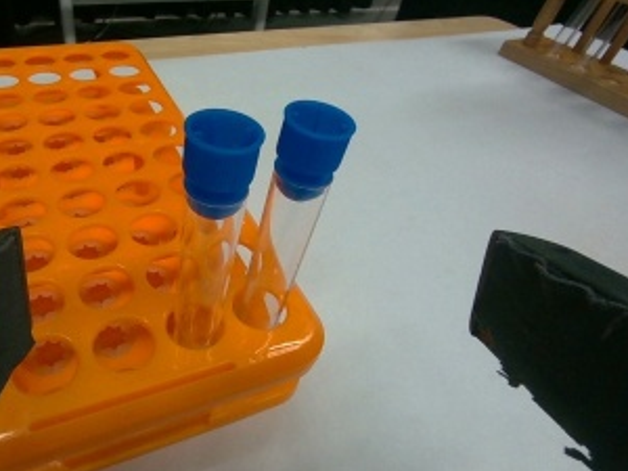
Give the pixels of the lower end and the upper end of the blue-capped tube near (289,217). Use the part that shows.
(253,326) and (326,103)
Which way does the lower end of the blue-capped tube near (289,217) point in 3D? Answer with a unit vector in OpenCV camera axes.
[-0.27, 0.68, 0.68]
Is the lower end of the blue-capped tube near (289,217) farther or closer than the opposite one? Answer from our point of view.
farther
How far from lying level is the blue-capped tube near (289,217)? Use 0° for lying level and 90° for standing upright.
87 deg
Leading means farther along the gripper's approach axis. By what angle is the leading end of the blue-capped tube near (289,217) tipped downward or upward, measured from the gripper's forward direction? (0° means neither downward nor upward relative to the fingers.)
down by 62 deg
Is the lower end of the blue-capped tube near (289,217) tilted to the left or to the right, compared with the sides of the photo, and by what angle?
left by 18 deg
